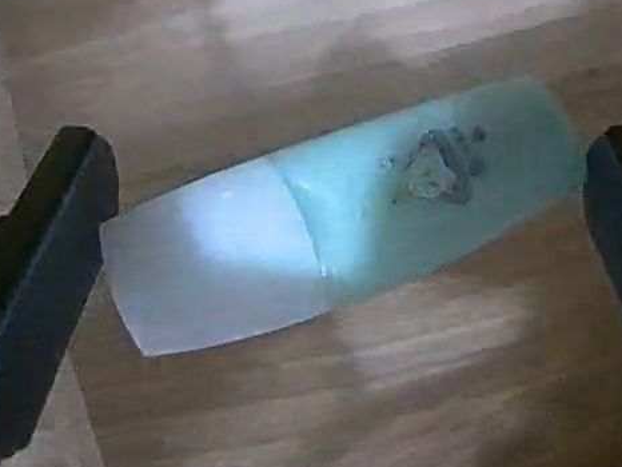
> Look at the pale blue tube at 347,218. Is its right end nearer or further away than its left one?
Further away.
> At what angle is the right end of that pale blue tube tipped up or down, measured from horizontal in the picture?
Up by 23 degrees.
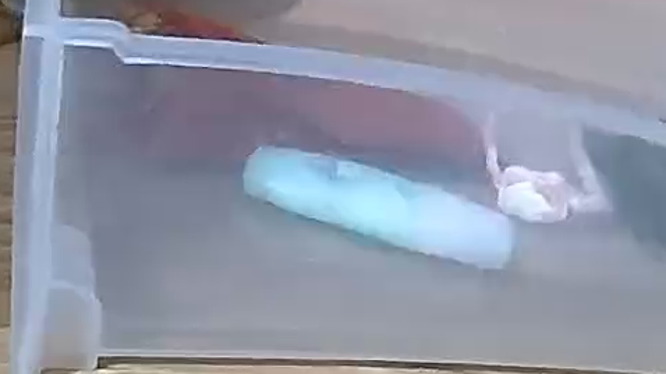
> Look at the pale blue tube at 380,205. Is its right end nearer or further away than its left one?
Further away.
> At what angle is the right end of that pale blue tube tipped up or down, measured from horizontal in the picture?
Down by 19 degrees.
